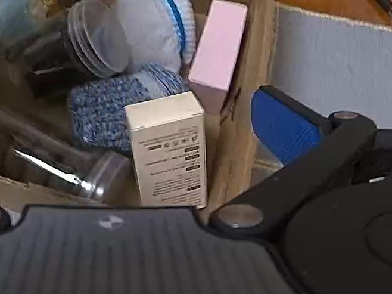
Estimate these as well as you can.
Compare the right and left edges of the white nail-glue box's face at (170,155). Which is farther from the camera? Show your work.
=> Normal (right, down, forward): (0.40, 0.37, -0.84)
Result: right
